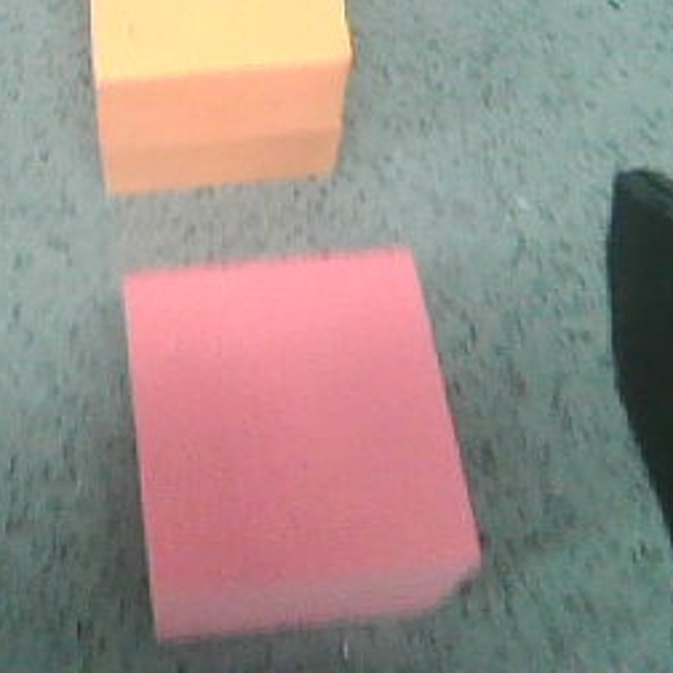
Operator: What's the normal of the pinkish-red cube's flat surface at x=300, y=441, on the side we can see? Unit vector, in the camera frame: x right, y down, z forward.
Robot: (0.10, -0.30, -0.95)
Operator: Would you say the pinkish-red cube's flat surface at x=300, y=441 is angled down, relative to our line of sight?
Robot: nope
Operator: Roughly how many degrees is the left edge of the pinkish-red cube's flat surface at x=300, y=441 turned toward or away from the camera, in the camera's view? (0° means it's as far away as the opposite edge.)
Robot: 4° toward the camera
